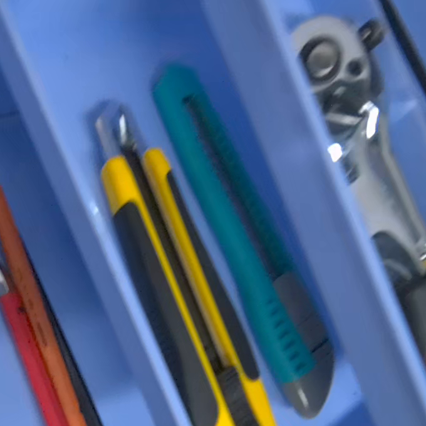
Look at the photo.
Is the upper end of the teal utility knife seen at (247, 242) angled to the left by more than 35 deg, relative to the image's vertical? no
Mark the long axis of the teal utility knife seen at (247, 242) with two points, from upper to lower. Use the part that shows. (164, 69) and (328, 411)
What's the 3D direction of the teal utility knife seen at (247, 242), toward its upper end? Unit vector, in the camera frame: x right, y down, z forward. (-0.47, -0.88, 0.10)
